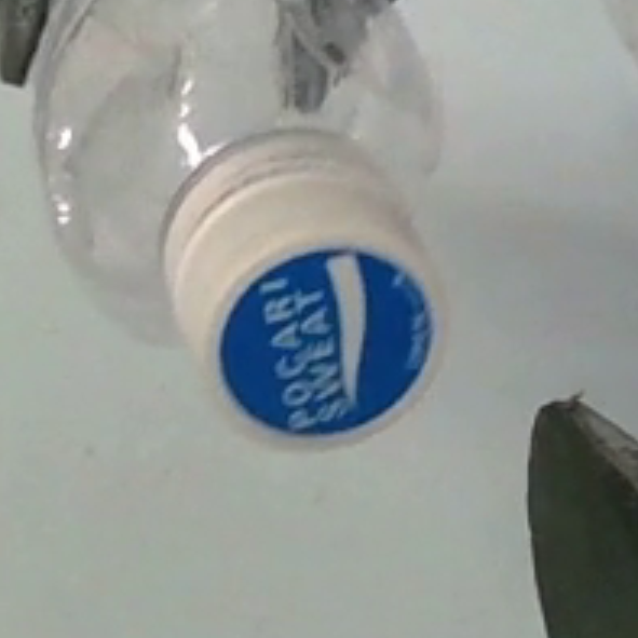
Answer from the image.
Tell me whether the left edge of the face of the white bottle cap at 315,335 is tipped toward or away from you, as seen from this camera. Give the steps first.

Normal (right, down, forward): [0.20, 0.43, -0.88]
Result: Toward me.

